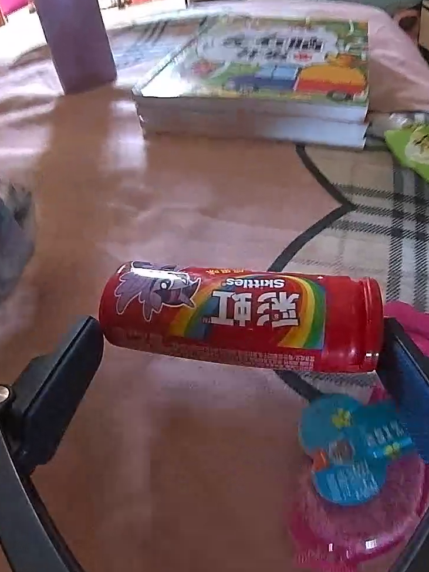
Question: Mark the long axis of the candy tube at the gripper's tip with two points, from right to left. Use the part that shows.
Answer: x=383, y=326 and x=99, y=300

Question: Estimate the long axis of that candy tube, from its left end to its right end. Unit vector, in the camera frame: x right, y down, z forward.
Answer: [0.97, 0.08, -0.23]

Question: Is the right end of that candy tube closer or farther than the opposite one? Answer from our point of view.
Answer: Closer.

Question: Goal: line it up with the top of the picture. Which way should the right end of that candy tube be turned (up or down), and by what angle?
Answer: Turn it up by 5°.

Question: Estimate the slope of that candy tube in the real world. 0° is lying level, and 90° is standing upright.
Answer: 1°.

